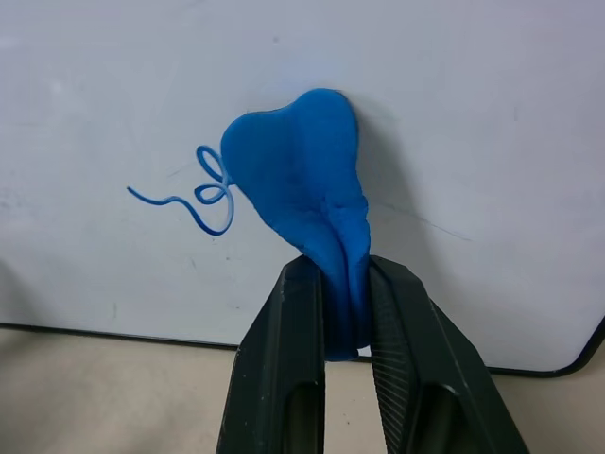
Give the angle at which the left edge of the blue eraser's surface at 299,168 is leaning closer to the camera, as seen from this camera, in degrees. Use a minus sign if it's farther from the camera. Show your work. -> Normal (right, down, forward): x=0.05, y=0.06, z=-1.00
Result: 3
